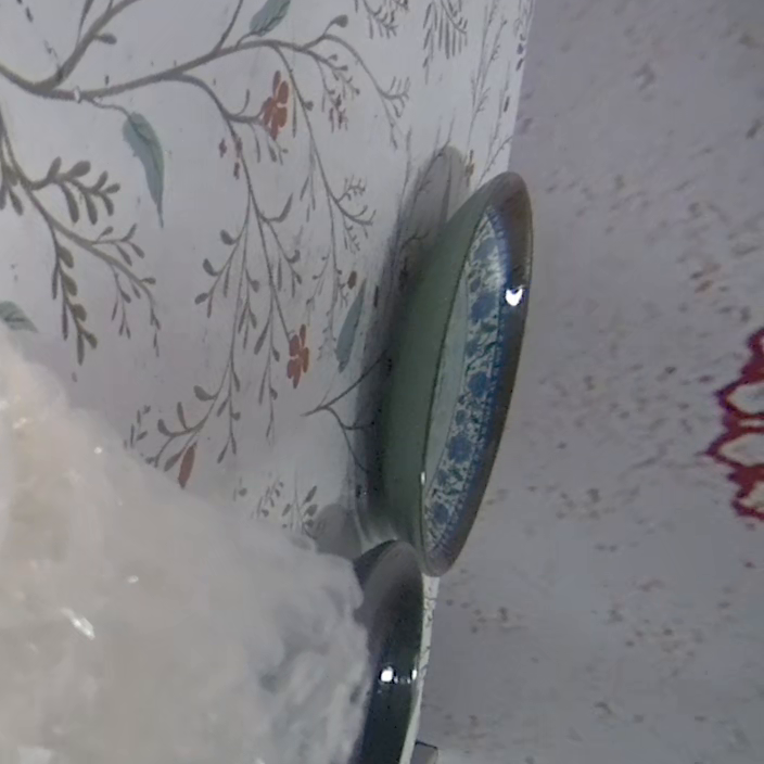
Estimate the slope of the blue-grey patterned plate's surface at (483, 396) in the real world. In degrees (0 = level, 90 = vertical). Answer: 5°
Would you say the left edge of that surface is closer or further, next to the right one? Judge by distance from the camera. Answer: closer
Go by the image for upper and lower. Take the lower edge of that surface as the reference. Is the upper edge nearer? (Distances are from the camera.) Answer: yes
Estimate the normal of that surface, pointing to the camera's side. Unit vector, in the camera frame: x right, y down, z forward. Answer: (0.96, 0.14, -0.25)
